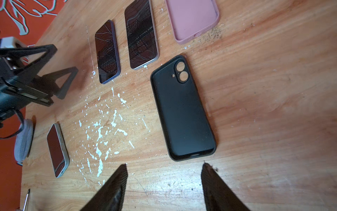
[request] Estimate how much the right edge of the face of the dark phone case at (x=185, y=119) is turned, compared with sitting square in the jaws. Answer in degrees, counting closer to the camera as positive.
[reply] 30
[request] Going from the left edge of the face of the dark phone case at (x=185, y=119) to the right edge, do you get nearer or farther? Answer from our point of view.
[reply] nearer
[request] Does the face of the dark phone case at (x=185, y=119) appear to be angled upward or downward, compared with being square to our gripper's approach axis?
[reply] up
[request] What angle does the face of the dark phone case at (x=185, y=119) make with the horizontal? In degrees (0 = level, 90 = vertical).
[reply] 1°
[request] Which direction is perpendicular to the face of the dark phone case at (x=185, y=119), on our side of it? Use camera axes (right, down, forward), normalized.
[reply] (-0.46, -0.06, -0.89)
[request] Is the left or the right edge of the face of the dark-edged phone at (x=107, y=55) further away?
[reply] left
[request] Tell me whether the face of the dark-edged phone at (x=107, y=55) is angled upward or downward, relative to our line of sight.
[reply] up
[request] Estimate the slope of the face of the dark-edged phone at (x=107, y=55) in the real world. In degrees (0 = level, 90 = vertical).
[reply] 1°
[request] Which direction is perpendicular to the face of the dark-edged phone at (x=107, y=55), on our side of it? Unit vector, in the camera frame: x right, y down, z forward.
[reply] (-0.46, -0.07, -0.89)
